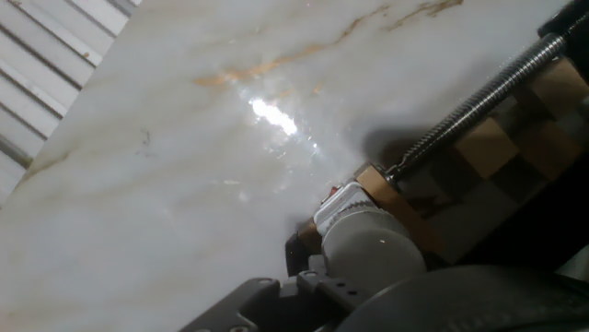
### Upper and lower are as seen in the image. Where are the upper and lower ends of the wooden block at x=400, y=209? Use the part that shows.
x=362, y=171 and x=440, y=251

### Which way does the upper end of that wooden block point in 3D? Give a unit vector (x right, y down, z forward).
x=-0.70, y=-0.71, z=-0.05

